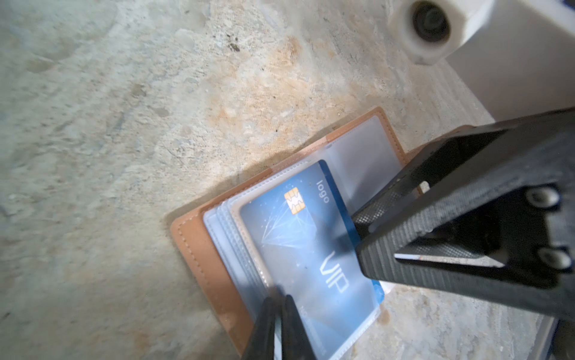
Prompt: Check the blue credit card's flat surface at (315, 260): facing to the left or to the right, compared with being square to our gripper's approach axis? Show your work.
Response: Normal (right, down, forward): [0.44, -0.14, -0.89]
Fingers: [-0.06, -0.40, 0.91]
Result: To the right

